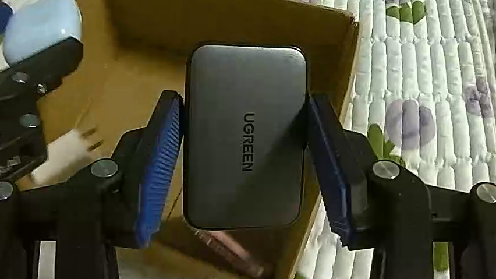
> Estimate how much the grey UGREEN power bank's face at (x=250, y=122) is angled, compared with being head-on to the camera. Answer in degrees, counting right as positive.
11
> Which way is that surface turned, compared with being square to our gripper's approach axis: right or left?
right
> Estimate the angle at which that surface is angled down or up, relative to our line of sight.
up by 5 degrees
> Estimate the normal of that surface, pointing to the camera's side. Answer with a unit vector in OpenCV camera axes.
(0.18, -0.04, -0.98)
